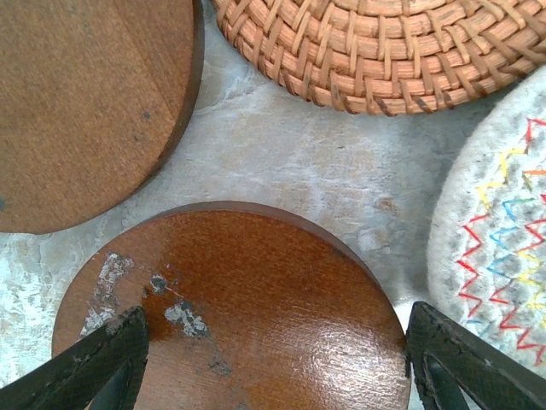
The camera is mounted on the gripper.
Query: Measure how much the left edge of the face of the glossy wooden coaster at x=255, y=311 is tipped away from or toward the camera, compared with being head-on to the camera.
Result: Away from the camera by 8 degrees.
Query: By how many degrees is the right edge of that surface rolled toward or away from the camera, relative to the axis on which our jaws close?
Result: Toward the camera by 4 degrees.
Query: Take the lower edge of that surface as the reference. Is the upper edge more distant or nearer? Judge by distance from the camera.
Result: Nearer.
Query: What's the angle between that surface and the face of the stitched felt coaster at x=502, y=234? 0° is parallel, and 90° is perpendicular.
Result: 4 degrees.
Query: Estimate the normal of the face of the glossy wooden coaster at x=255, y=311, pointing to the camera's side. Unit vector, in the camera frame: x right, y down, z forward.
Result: x=-0.07, y=0.19, z=-0.98
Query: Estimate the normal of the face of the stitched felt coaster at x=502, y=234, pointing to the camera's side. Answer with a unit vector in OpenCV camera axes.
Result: x=0.00, y=0.21, z=-0.98
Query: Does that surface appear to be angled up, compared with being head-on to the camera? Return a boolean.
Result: False
